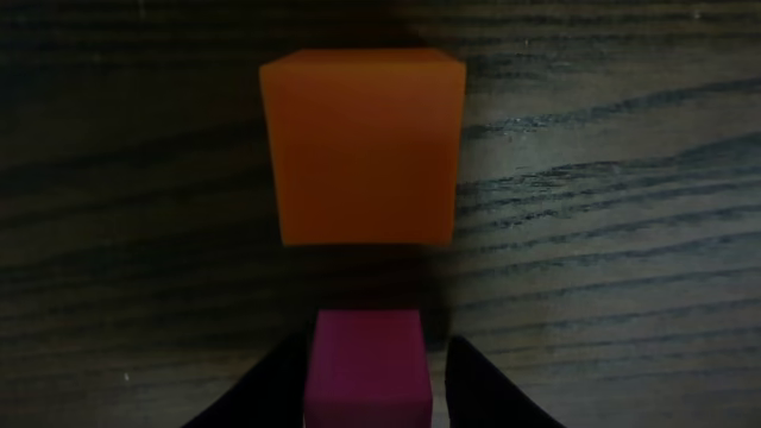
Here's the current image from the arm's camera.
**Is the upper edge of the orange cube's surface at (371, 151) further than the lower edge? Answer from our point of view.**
No.

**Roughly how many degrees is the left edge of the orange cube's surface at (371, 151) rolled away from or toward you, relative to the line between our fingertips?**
Toward me by 4 degrees.

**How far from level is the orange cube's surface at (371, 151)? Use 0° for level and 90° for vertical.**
0 degrees.

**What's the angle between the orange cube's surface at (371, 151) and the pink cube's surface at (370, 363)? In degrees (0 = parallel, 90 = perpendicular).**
88 degrees.

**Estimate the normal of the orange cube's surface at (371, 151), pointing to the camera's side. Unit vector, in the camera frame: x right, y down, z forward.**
(0.02, 0.43, -0.90)

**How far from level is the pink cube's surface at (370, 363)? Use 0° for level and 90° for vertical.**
88 degrees.

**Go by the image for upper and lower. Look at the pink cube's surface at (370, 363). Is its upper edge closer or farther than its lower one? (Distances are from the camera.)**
Farther.

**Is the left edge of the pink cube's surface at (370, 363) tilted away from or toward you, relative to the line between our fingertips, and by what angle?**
Toward me by 1 degree.

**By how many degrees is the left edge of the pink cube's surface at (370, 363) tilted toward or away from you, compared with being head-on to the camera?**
Away from me by 1 degree.

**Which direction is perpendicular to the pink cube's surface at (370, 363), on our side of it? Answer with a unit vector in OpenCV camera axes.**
(0.00, -0.88, -0.47)

